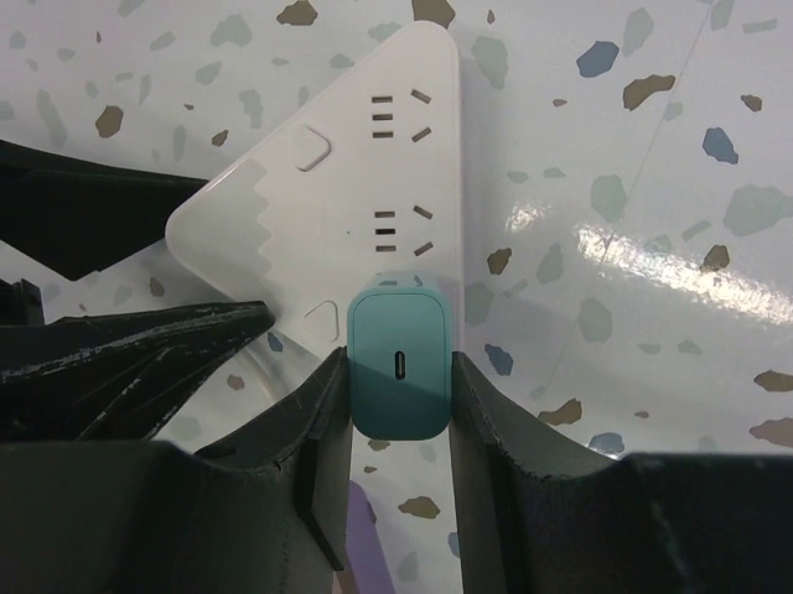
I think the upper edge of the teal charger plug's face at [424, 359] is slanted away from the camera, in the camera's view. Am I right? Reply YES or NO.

NO

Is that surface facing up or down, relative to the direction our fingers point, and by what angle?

42 degrees up

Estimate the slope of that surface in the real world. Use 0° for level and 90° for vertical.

14 degrees

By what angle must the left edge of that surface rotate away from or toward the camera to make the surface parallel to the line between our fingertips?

0 degrees

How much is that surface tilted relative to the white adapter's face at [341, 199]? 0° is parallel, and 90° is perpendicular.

4 degrees

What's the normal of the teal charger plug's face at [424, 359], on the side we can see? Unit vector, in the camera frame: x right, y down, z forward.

x=-0.03, y=0.13, z=-0.99

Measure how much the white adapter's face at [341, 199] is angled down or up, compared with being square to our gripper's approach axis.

44 degrees up

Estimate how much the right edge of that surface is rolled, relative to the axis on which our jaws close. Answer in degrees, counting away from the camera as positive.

-4

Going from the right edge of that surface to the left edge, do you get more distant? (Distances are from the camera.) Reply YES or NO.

YES

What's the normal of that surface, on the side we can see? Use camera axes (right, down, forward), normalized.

x=-0.09, y=0.10, z=-0.99

